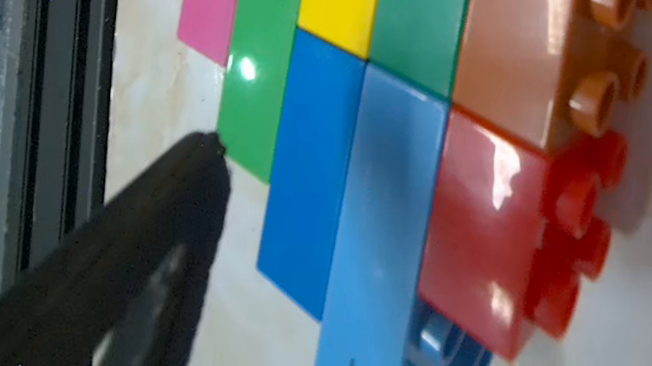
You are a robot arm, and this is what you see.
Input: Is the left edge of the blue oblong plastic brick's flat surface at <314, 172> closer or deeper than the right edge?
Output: Deeper
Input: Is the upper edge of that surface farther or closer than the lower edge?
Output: Closer
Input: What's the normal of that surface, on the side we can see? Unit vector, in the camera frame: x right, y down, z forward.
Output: (-0.69, 0.34, -0.65)
